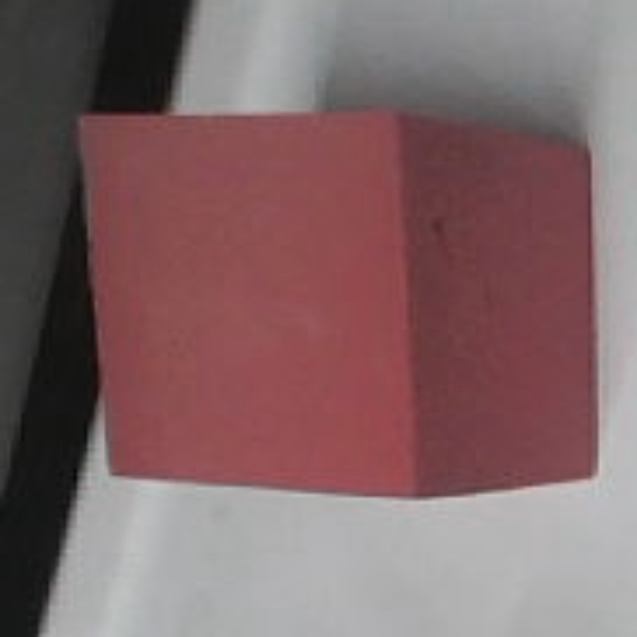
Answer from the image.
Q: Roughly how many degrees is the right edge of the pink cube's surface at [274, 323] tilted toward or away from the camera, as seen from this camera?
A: 39° toward.
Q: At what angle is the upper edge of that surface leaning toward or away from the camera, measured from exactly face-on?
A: 3° toward.
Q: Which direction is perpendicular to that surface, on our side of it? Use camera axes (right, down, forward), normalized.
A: [-0.62, 0.04, -0.79]
